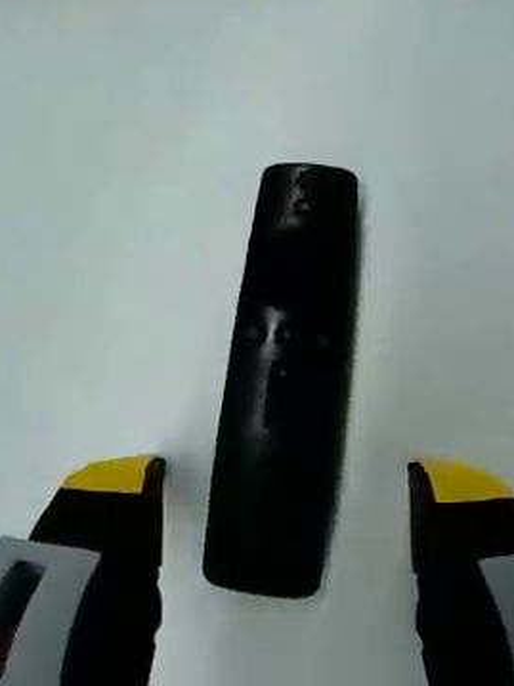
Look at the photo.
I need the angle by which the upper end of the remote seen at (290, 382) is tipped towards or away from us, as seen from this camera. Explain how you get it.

Ends: upper (313, 164); lower (264, 596)
Axis, lower to upper (right, down, forward): [0.13, -0.98, 0.16]
Result: 6 degrees away

